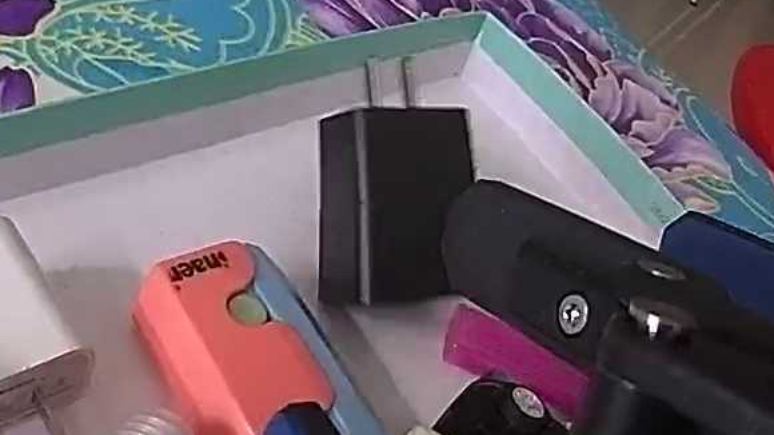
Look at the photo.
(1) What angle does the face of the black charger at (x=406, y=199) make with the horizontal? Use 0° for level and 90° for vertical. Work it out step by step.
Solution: Normal (right, down, forward): [0.47, -0.06, -0.88]
Up: [0.41, -0.63, -0.66]
Result: 36°
